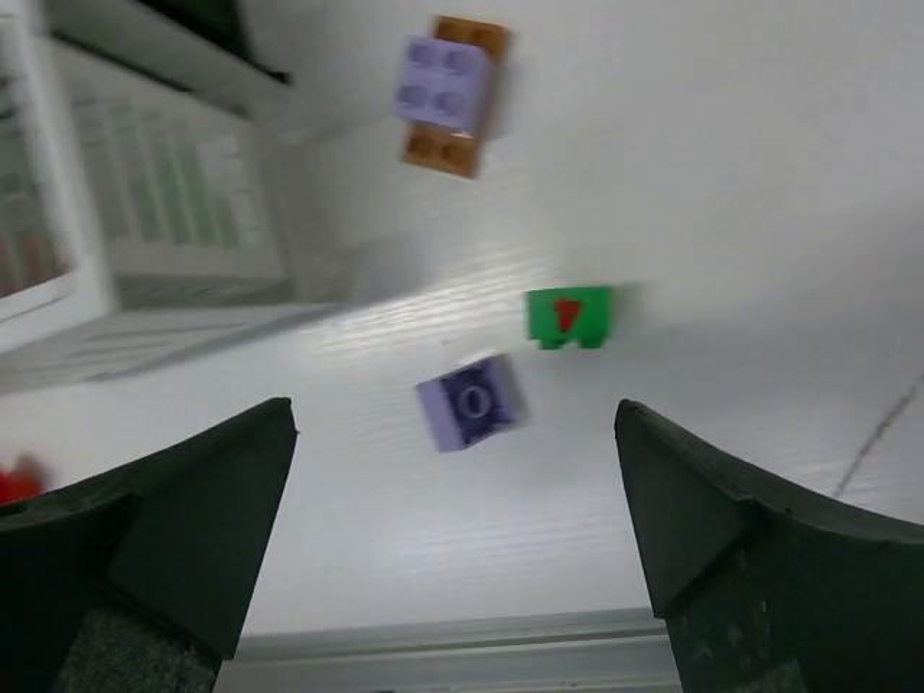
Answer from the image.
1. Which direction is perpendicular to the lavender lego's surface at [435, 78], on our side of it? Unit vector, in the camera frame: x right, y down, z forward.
[-0.27, 0.16, -0.95]
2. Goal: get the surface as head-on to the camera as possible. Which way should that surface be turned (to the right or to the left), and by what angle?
turn it to the right by 19 degrees
